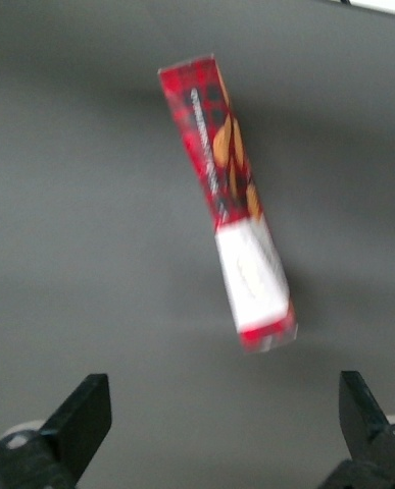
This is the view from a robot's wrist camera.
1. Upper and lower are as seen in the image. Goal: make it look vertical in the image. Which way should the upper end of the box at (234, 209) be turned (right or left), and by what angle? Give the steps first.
Ends: upper (189, 60); lower (275, 348)
Result: turn it 17° right
